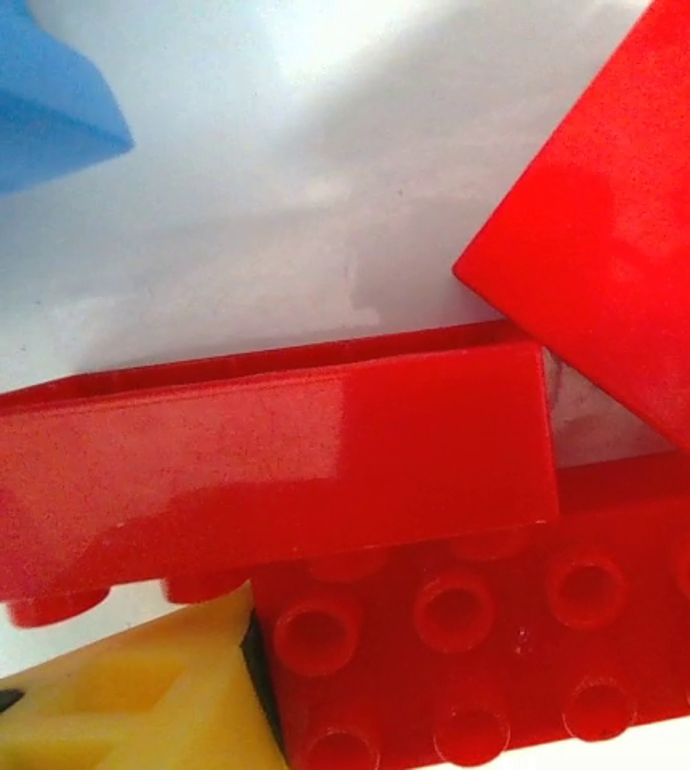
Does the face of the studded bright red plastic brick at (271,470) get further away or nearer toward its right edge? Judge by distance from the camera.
Nearer
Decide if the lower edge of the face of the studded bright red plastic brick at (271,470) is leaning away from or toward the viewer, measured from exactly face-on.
Away from the viewer
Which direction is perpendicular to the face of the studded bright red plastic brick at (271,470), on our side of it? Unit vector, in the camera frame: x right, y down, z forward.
(-0.16, 0.16, -0.97)
